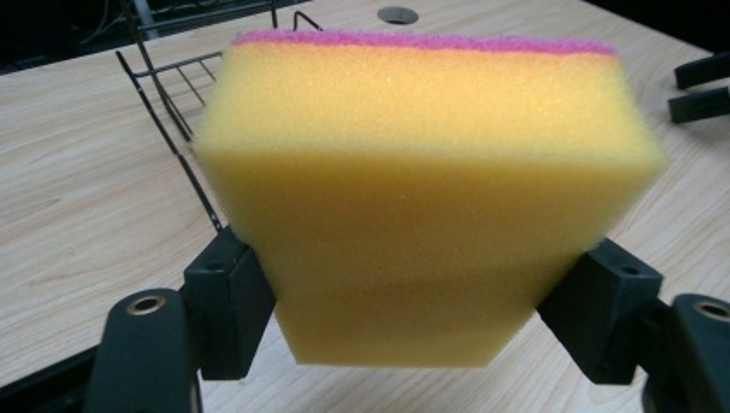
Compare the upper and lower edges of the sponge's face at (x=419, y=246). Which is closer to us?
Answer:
The upper edge.
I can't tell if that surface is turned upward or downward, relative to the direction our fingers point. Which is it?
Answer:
Down.
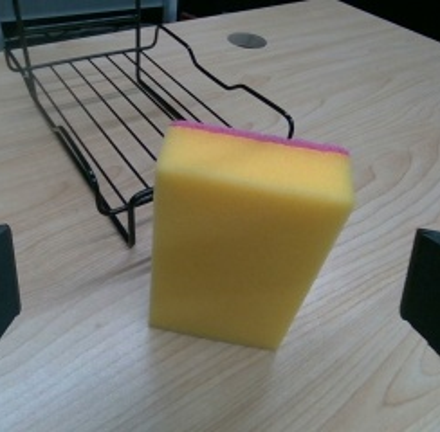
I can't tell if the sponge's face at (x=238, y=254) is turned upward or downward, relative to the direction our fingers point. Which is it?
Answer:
Down.
